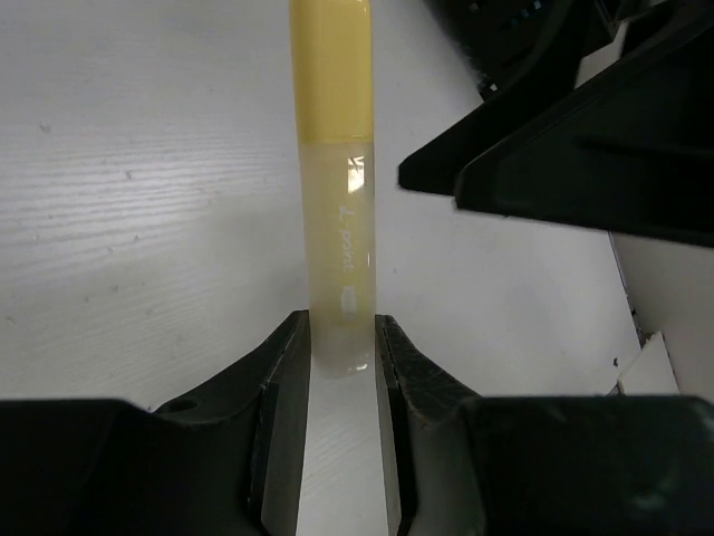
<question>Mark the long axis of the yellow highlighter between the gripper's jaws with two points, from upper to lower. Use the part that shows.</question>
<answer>x=332, y=0 and x=345, y=375</answer>
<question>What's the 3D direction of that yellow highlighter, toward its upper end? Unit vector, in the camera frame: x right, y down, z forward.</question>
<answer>x=-0.02, y=-0.95, z=-0.31</answer>
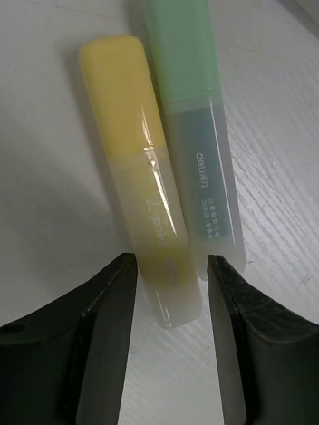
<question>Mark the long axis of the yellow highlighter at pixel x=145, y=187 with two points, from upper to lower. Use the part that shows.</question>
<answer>x=110, y=37 and x=177, y=326</answer>
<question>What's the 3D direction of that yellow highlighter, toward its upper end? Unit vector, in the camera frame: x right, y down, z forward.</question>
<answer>x=-0.21, y=-0.94, z=-0.25</answer>
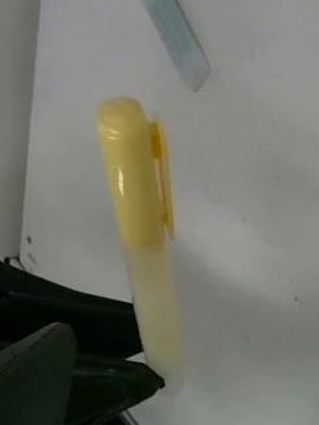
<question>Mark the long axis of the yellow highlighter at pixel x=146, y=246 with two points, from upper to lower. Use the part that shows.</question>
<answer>x=123, y=97 and x=169, y=390</answer>
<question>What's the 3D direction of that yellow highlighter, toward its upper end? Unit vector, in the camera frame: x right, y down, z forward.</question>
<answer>x=-0.10, y=-0.84, z=-0.53</answer>
